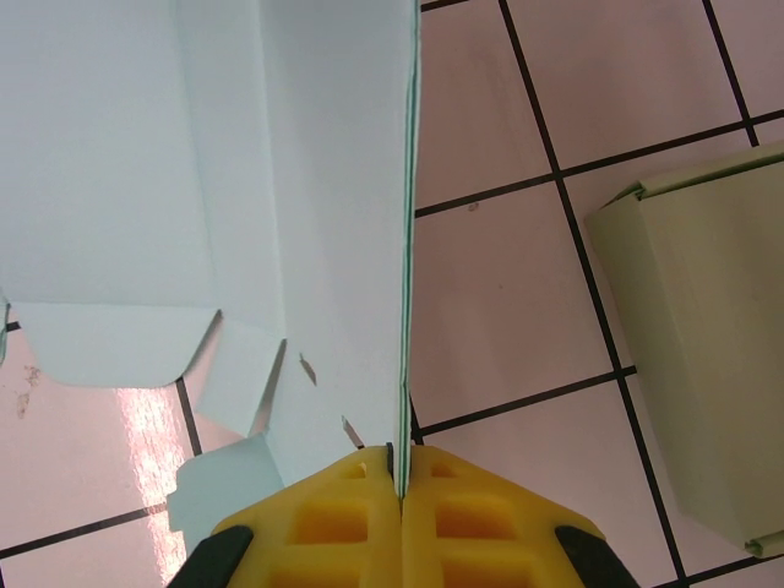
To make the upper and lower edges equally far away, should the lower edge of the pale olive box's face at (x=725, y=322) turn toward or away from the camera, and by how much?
turn it 2 degrees away from the camera
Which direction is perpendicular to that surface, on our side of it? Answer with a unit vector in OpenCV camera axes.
(0.00, -0.07, -1.00)
